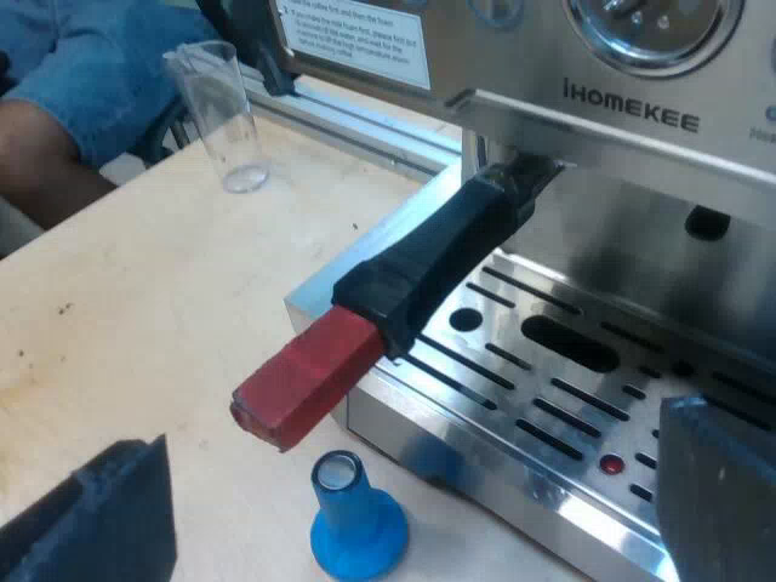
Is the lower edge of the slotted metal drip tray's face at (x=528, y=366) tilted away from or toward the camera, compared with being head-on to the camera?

Toward the camera

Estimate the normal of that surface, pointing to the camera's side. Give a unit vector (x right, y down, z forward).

(-0.15, -0.70, -0.70)

